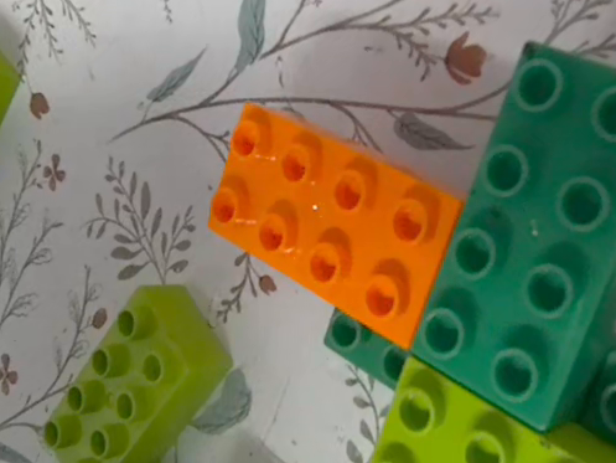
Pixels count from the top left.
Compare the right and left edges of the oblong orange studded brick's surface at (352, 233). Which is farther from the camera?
Left

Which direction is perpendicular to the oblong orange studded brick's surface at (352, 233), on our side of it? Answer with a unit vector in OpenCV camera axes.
x=-0.60, y=-0.04, z=-0.80

